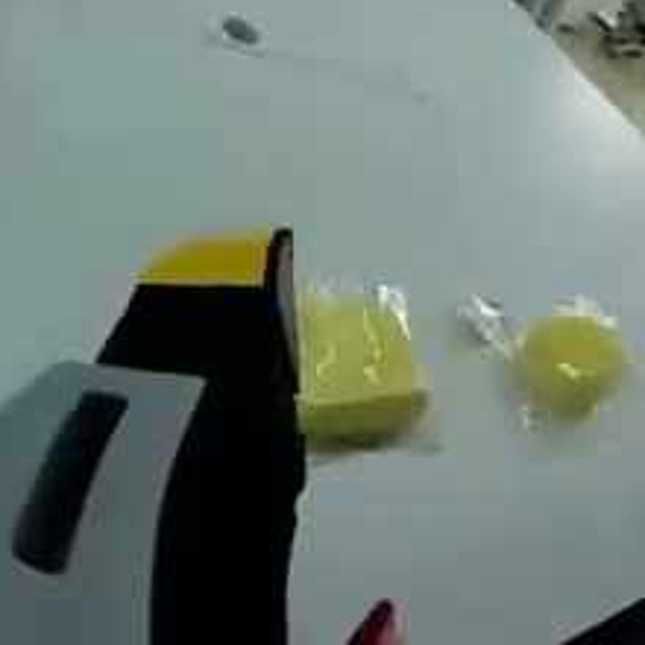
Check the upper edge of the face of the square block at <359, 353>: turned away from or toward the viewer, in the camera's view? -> away
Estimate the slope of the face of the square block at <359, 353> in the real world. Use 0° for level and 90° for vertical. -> 1°
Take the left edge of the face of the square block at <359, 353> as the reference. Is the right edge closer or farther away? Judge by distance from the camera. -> farther away
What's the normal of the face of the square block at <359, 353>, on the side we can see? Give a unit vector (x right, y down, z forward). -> x=0.38, y=-0.56, z=-0.74
